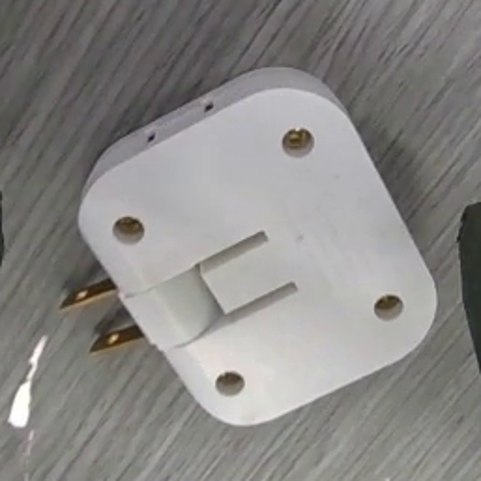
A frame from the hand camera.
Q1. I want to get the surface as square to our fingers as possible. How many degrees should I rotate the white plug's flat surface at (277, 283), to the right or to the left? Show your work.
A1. Normal (right, down, forward): [-0.03, 0.47, -0.88]
Fingers: [0.01, -0.85, 0.52]
Result: Turn it 1 degree to the right

